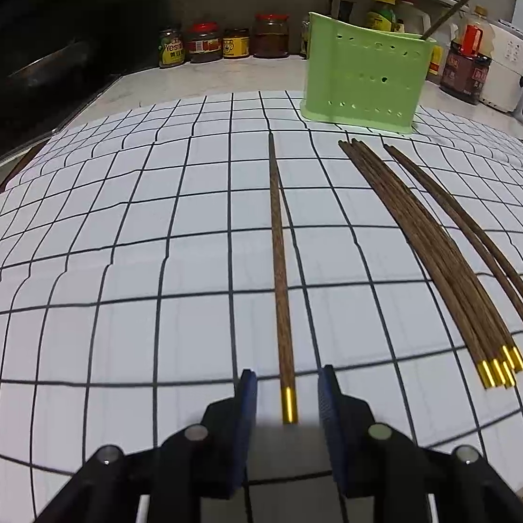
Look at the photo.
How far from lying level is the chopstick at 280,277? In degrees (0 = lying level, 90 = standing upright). 0 degrees
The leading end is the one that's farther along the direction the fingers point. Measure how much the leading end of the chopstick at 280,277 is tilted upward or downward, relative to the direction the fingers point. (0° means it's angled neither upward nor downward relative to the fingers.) 43 degrees up
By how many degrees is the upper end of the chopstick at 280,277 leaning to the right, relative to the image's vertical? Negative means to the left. -4
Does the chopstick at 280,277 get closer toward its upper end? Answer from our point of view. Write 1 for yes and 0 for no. 0
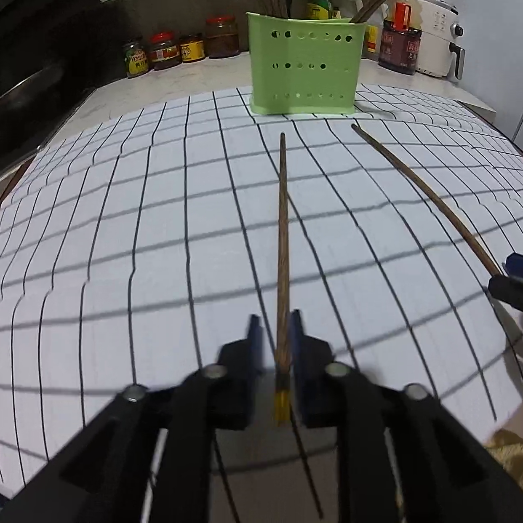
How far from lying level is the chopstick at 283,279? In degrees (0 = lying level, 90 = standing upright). 0 degrees
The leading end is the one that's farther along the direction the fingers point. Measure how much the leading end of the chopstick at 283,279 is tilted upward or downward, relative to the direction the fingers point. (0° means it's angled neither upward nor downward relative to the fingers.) 40 degrees up
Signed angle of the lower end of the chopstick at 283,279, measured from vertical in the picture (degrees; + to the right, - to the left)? 0
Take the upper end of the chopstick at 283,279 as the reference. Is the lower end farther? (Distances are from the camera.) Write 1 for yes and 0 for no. 0
